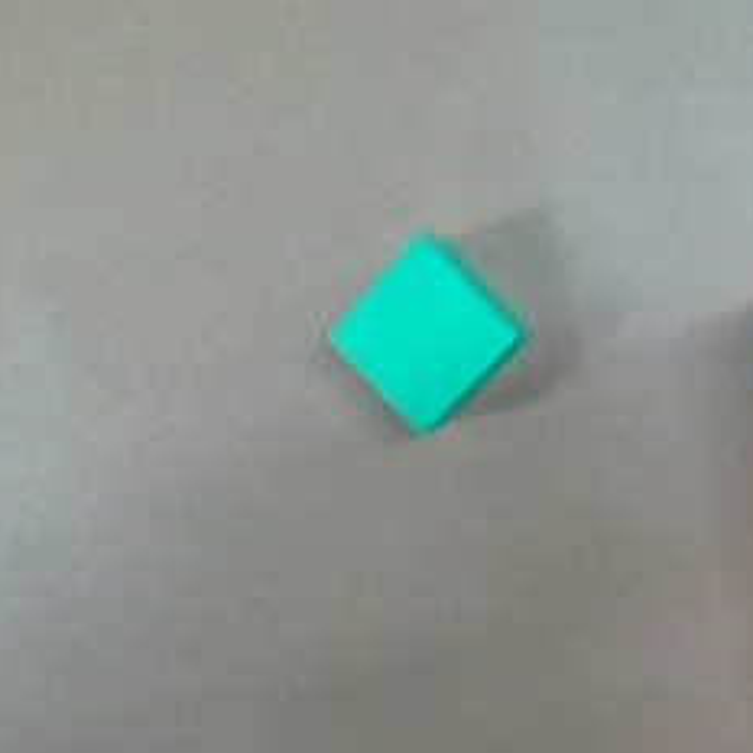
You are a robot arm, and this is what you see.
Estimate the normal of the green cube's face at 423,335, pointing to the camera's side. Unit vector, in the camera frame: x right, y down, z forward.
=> [-0.27, 0.10, -0.96]
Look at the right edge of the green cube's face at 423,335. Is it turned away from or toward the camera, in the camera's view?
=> Toward.
